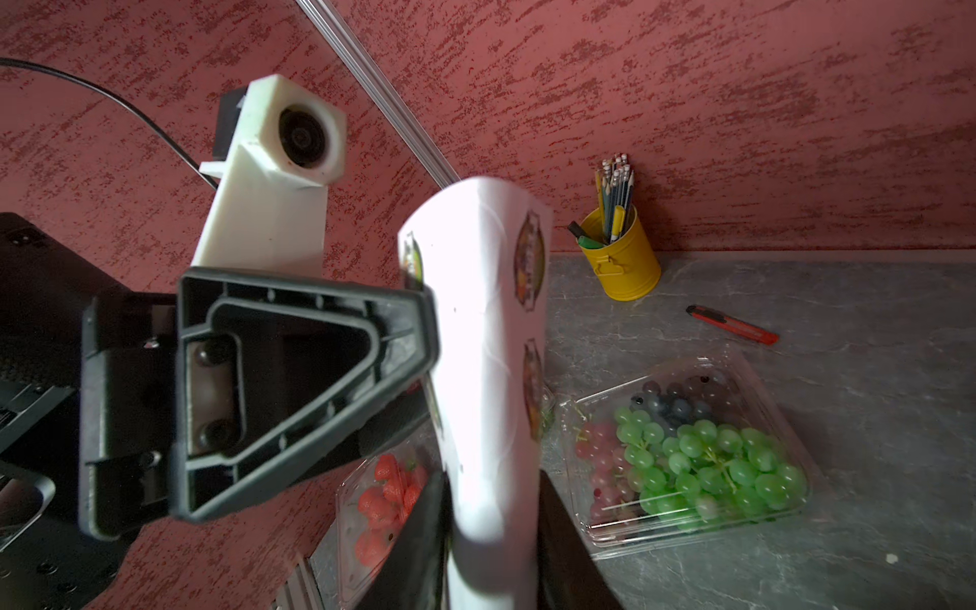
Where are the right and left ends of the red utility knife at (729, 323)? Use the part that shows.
(777, 342) and (687, 307)
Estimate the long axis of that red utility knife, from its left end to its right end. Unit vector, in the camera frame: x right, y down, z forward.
(0.50, 0.35, -0.79)
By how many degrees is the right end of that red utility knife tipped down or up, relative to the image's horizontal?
down by 21 degrees
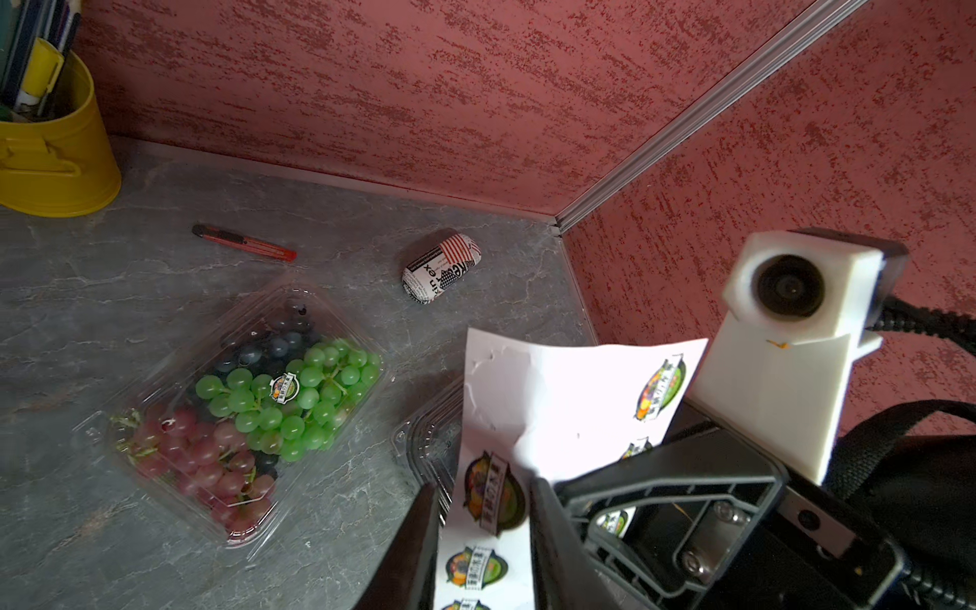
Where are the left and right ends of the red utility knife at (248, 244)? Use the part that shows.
(192, 229) and (296, 257)
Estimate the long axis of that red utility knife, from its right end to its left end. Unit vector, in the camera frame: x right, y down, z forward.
(-0.77, -0.20, -0.61)
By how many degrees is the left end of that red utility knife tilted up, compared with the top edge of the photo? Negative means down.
15
